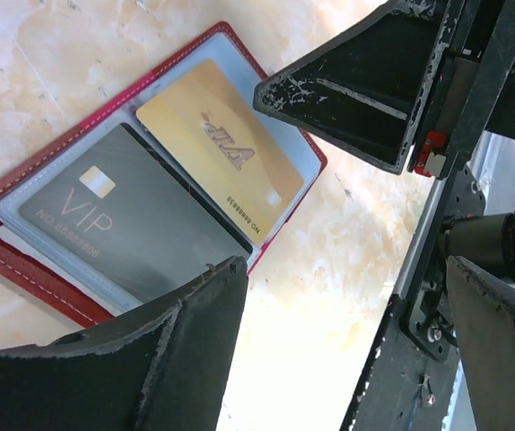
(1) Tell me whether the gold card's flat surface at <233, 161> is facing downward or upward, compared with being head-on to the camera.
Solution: Up
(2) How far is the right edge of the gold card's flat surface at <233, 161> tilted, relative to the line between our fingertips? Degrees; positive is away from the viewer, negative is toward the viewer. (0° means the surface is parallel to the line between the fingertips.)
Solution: 50
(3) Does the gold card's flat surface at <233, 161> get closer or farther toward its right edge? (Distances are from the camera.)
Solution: Farther
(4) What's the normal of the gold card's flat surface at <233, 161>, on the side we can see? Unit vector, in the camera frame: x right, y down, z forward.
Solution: (0.61, -0.12, -0.78)
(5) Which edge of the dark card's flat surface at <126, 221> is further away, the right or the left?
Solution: Right
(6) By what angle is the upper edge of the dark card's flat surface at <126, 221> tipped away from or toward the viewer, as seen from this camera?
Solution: 7 degrees away
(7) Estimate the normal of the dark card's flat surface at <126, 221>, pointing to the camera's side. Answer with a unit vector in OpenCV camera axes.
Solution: (0.60, -0.13, -0.79)
